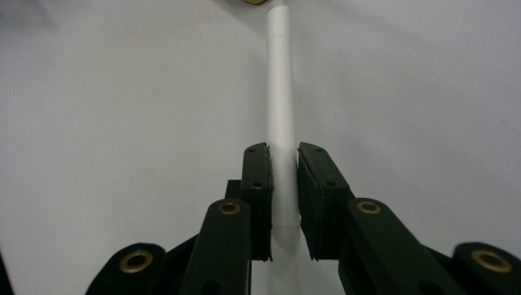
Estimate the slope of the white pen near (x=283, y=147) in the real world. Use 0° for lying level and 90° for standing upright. 3°
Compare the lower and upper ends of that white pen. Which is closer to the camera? Lower
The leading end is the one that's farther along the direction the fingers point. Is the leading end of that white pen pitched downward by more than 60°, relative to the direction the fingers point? No
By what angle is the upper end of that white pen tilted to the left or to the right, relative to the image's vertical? Left by 3°
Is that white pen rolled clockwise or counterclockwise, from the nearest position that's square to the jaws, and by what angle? CCW by 1°
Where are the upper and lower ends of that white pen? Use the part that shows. (x=276, y=0) and (x=289, y=294)
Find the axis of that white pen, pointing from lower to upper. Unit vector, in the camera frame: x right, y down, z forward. [-0.01, -0.94, 0.35]
